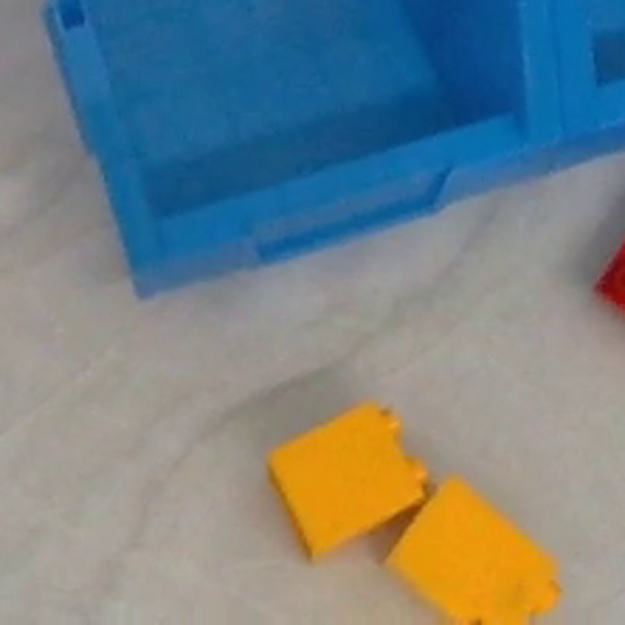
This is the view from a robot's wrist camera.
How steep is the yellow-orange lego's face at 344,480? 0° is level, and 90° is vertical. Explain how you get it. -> Normal (right, down, forward): (0.03, -0.23, -0.97)
Up: (0.04, -0.28, -0.96)
Result: 3 degrees.
